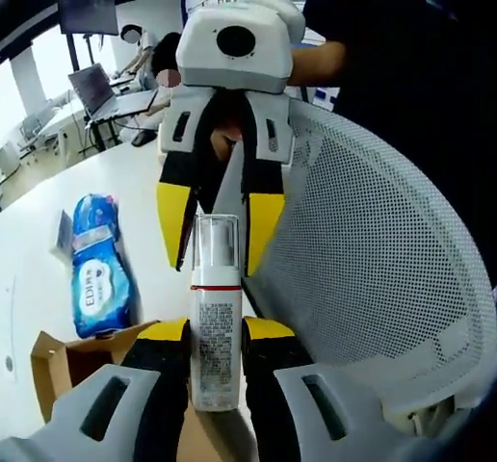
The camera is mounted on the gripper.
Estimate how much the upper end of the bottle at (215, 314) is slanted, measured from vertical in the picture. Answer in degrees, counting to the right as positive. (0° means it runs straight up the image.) 1
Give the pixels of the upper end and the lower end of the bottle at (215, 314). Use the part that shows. (216, 215) and (214, 411)
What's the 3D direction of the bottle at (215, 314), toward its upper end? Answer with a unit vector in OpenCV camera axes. x=-0.04, y=-0.96, z=0.29
